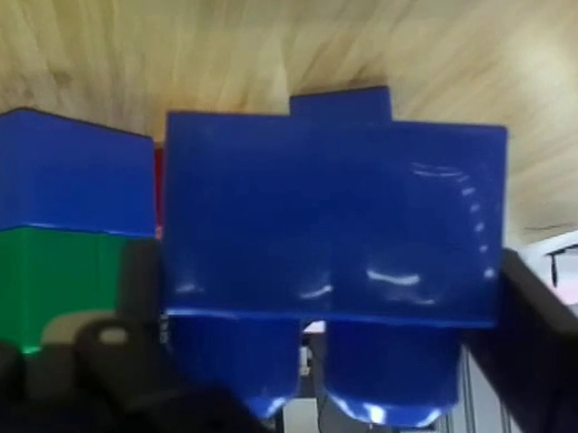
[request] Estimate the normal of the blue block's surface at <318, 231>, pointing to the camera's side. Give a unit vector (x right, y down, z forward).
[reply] [0.16, -0.08, -0.98]
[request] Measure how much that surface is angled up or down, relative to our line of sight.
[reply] 3° up.
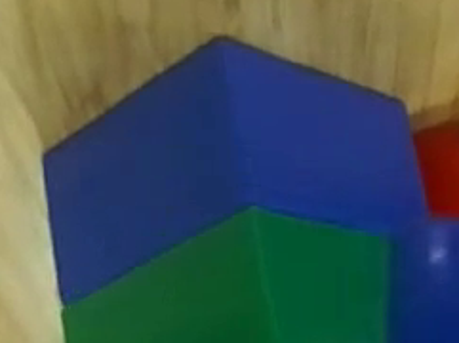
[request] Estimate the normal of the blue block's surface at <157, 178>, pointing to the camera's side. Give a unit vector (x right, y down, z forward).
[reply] [-0.71, -0.18, -0.69]
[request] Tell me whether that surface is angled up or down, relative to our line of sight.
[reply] Up.
